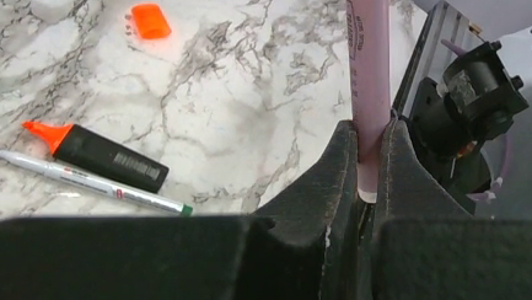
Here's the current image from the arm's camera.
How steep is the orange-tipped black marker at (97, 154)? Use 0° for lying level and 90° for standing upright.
2°.
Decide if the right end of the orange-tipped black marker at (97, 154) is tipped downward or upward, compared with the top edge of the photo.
Down.
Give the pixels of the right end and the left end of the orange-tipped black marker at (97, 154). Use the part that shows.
(162, 182) and (24, 122)
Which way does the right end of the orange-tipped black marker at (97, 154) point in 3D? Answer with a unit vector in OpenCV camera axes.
x=0.87, y=0.45, z=0.21
